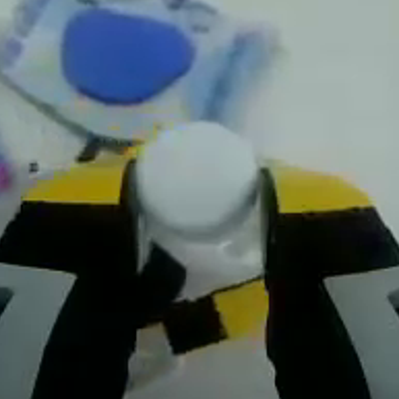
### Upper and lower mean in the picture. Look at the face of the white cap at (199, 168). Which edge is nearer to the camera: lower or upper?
lower

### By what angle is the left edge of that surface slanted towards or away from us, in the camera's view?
away by 4 degrees

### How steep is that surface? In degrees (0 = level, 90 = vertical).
20 degrees

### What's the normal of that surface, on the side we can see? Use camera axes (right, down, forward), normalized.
[-0.06, -0.48, -0.88]

